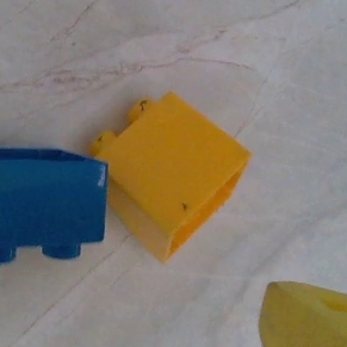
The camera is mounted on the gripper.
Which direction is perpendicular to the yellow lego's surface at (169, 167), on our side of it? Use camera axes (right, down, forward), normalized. (0.07, -0.35, -0.94)
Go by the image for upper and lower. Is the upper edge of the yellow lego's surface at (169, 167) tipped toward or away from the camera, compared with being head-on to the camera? Away from the camera.
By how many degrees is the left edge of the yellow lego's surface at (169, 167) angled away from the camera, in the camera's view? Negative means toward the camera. -4
